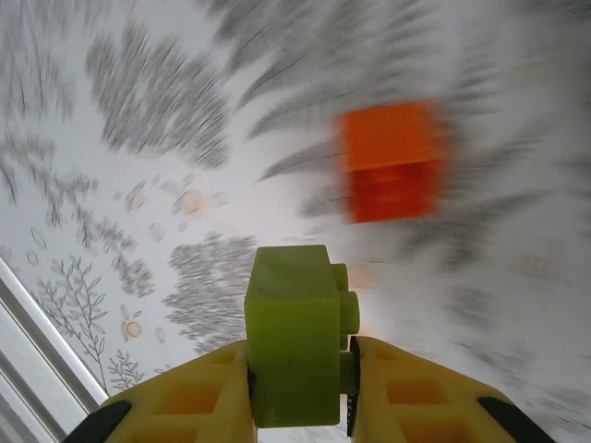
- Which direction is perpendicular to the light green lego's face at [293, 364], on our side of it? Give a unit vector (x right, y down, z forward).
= x=0.02, y=0.14, z=-0.99
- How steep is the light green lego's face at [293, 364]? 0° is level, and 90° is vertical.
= 10°
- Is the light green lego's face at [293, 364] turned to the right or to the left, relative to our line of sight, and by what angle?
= to the right by 1°
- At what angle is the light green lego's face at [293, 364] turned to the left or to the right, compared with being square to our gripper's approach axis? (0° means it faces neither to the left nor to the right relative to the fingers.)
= to the right by 1°
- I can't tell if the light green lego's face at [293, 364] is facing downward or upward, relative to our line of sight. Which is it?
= downward
